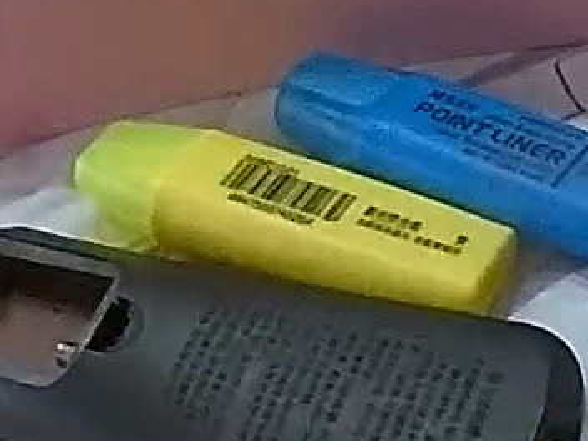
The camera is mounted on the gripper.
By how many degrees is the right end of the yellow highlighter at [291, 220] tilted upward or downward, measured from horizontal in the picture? downward by 15°
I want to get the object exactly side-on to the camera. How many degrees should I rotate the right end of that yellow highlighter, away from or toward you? turn it away from me by 33°
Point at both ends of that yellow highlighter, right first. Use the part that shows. [513, 281] and [74, 163]
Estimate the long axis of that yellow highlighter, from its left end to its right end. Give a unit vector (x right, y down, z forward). x=0.83, y=0.23, z=-0.51
